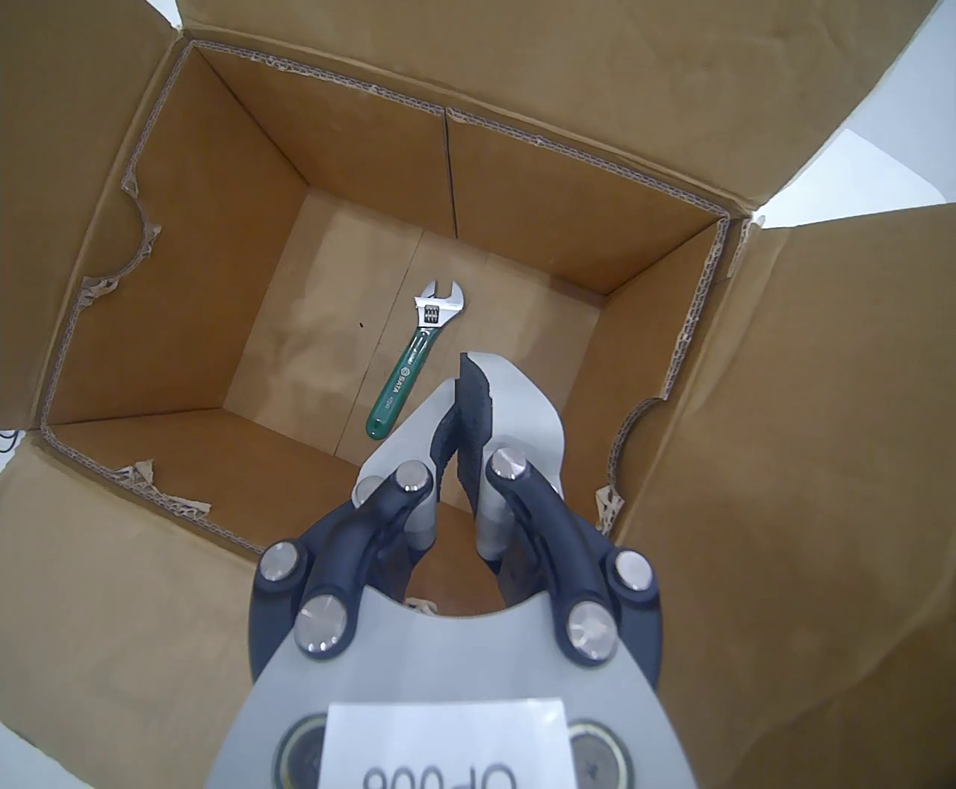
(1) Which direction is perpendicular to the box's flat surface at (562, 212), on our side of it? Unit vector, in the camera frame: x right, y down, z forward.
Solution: x=-0.35, y=0.94, z=0.00
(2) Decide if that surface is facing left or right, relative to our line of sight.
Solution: Left
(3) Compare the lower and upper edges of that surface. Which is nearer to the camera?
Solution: The upper edge
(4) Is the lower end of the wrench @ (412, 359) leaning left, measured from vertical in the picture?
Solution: Yes
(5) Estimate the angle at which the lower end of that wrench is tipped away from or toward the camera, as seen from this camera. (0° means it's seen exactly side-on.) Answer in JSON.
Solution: {"direction": "away", "degrees": 1}
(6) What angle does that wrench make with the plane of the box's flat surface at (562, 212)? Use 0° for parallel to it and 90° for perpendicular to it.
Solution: 85 deg
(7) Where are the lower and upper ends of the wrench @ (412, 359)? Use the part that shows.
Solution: (373, 440) and (450, 279)
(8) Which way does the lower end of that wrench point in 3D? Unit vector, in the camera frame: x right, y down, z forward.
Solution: x=-0.43, y=0.90, z=0.03
